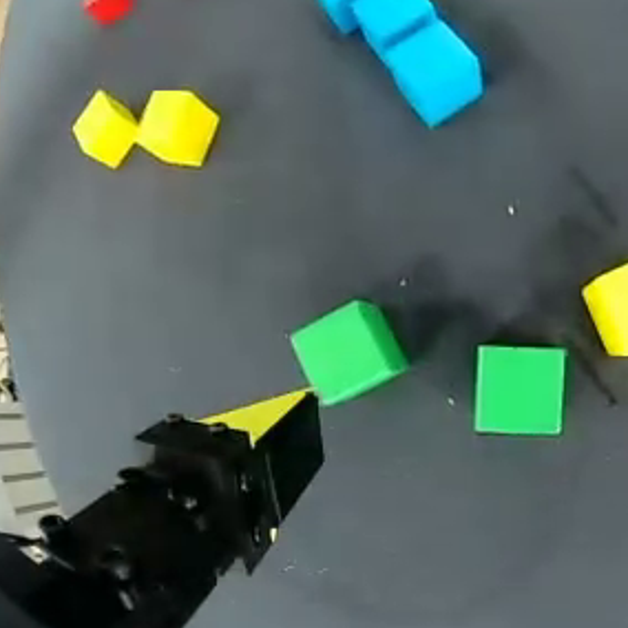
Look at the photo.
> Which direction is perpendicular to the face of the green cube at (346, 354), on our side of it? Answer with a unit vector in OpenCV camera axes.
[-0.41, -0.05, -0.91]
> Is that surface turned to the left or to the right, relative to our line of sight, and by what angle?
Left by 20 degrees.
